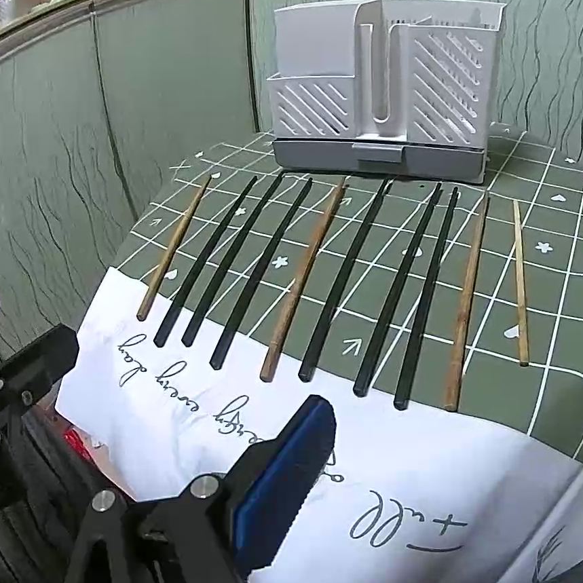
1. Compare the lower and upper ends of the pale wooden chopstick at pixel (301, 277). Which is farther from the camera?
Upper
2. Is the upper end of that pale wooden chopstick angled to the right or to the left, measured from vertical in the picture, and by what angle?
Right by 22°
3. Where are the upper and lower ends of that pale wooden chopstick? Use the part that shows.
(345, 177) and (264, 381)
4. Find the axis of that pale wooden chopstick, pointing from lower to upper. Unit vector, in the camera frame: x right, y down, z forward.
x=0.29, y=-0.70, z=0.65
